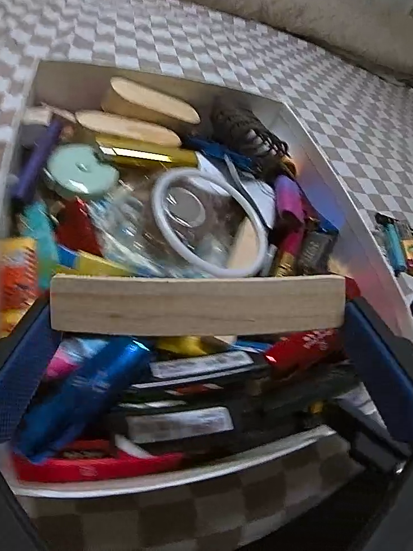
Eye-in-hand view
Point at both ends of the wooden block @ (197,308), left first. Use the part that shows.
(49,299) and (344,304)
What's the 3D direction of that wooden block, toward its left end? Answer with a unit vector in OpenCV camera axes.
[-0.99, -0.02, -0.11]
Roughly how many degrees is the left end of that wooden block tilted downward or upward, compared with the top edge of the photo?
1° upward
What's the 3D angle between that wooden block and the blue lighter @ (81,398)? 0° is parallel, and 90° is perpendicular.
52°
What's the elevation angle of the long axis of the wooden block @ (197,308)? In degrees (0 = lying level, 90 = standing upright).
16°
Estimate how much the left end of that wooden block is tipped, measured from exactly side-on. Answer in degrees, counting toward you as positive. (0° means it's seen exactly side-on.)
6
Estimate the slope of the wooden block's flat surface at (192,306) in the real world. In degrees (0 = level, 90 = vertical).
37°
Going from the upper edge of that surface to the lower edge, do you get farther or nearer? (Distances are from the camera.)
farther
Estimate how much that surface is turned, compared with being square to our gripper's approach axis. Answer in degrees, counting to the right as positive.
4
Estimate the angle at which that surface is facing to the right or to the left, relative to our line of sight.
4° to the right
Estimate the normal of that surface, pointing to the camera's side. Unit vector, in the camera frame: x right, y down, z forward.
[0.10, 0.08, -0.99]
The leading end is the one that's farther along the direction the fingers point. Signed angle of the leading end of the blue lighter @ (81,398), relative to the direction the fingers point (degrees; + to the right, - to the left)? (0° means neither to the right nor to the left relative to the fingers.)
39
